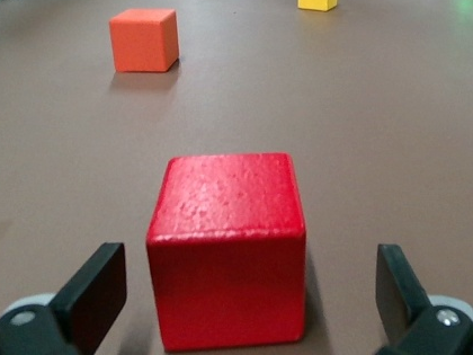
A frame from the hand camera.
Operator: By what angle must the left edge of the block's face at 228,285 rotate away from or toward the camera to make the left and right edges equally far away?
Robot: 0°
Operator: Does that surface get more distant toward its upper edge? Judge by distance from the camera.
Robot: nope
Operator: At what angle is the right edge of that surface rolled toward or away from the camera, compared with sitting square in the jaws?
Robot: 5° away from the camera
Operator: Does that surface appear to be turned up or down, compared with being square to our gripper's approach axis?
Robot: down
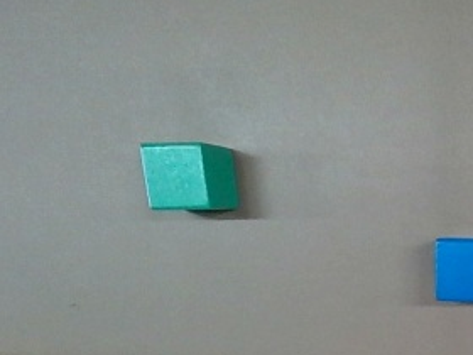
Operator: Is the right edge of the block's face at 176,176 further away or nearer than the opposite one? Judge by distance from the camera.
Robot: nearer
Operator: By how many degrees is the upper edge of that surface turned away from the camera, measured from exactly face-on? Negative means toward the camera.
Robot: 1
